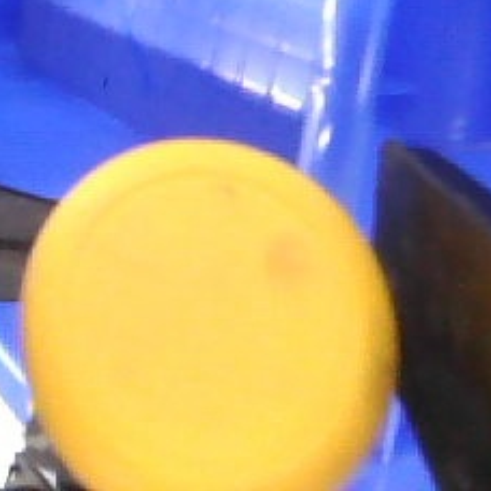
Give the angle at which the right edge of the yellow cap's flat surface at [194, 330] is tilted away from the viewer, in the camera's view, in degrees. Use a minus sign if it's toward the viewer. 3
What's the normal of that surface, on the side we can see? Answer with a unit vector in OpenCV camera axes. x=0.09, y=-0.20, z=-0.98
